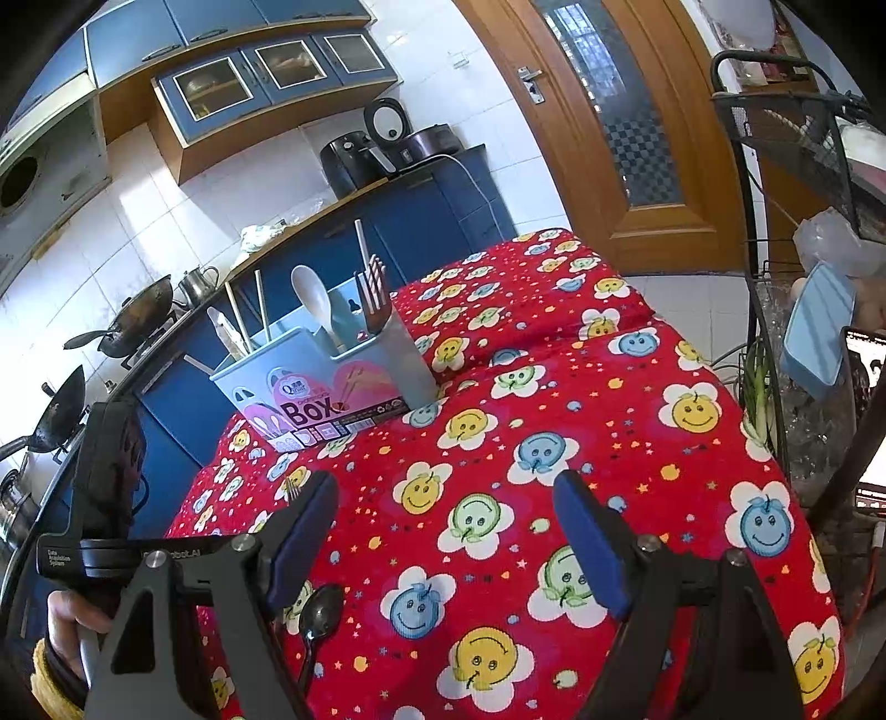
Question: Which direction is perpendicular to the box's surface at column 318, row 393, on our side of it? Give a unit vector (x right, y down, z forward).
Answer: x=-0.02, y=0.55, z=-0.83

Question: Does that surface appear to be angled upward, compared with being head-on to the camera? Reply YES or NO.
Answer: NO

